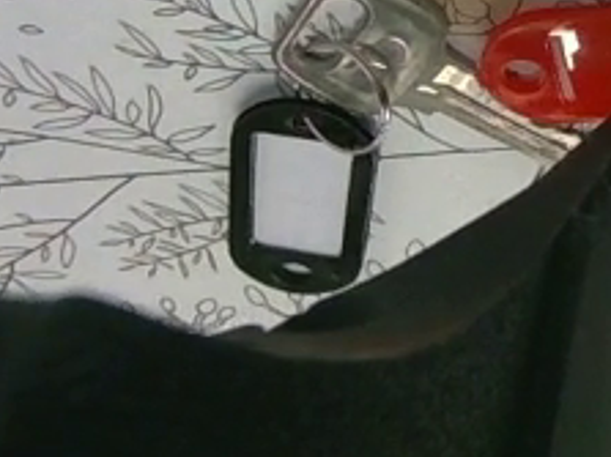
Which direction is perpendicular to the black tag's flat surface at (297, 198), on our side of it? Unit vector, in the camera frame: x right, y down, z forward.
(-0.24, 0.76, -0.60)
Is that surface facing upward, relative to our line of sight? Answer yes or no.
no
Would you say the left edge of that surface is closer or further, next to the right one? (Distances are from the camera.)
further
